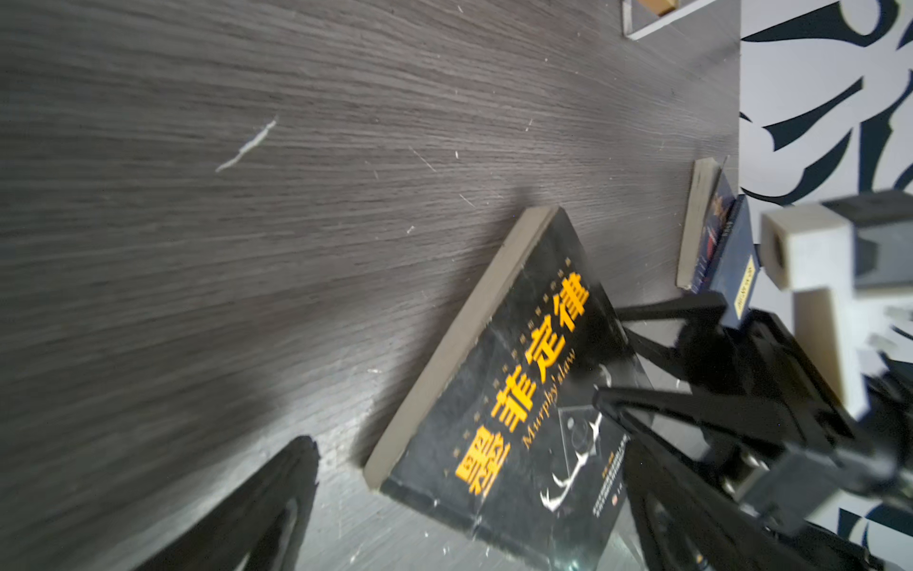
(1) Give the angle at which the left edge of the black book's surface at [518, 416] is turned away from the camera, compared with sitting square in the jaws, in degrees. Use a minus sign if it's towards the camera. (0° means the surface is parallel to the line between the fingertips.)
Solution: -37
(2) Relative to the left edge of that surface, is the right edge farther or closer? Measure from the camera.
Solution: farther
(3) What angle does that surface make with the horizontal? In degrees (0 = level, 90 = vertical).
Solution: 3 degrees
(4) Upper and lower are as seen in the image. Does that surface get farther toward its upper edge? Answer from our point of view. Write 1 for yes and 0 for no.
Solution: 0
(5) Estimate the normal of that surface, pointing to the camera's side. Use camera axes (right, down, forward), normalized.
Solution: [0.58, 0.12, -0.81]
